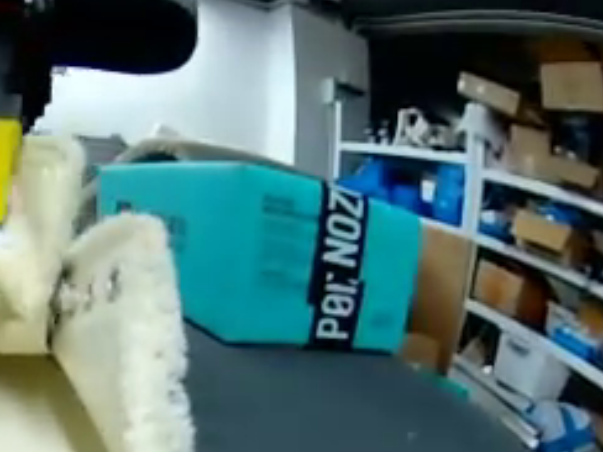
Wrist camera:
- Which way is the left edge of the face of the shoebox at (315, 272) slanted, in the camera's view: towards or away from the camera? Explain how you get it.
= Normal (right, down, forward): [0.63, 0.12, -0.77]
Result: towards the camera
